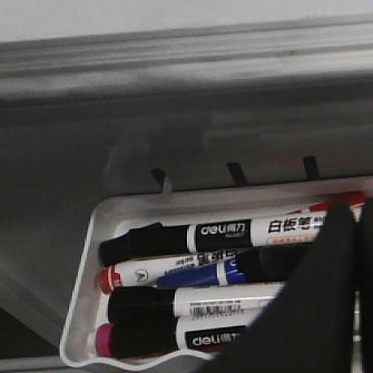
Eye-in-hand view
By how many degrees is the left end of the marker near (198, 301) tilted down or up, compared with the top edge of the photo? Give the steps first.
Ends: left (107, 306); right (282, 296)
Result: 3° down.
